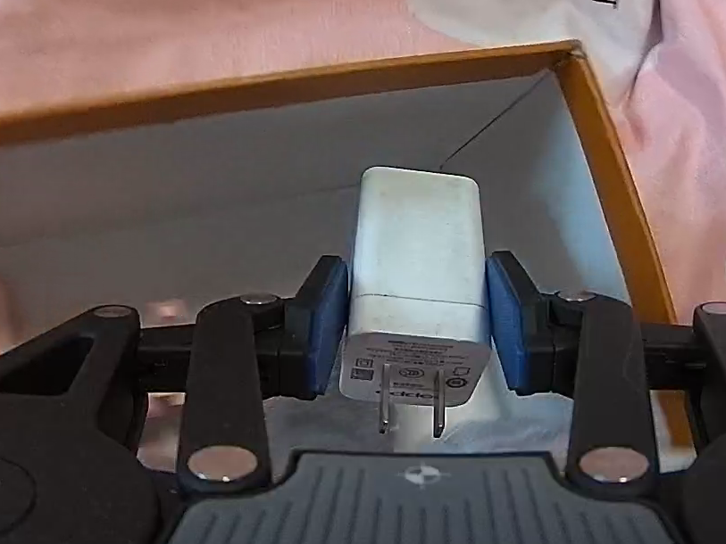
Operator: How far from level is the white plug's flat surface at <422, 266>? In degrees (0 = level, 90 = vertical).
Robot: 25°.
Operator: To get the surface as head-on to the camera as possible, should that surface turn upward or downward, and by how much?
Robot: Turn it downward by 34°.
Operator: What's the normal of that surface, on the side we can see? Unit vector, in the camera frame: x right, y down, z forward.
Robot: x=0.04, y=-0.55, z=-0.83
